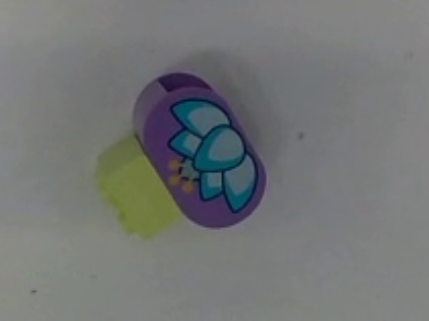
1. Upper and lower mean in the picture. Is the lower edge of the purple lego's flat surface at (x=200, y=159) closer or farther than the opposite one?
Farther.
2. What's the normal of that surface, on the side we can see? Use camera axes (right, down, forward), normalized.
[0.22, 0.28, -0.93]
